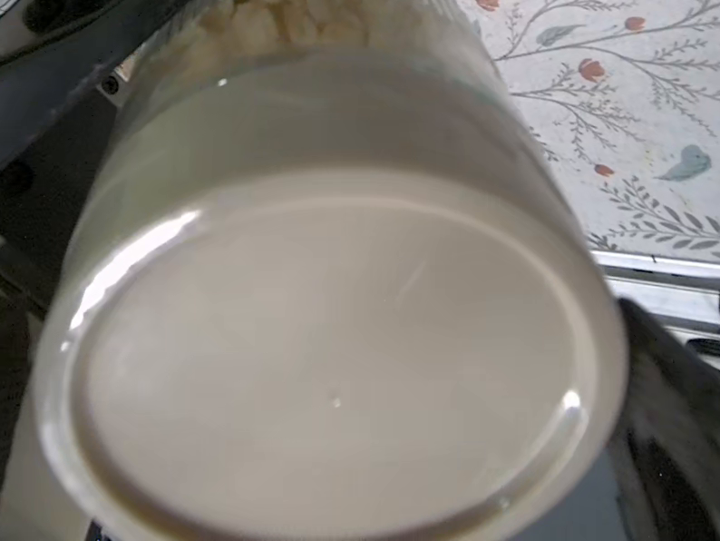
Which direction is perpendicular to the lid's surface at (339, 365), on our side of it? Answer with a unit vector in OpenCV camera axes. [0.07, 0.73, -0.68]
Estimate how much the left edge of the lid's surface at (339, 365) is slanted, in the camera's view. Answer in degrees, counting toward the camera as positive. 4
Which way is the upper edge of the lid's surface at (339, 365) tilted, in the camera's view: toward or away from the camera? Toward the camera
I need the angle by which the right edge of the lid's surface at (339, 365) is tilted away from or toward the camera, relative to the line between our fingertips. 1° away from the camera
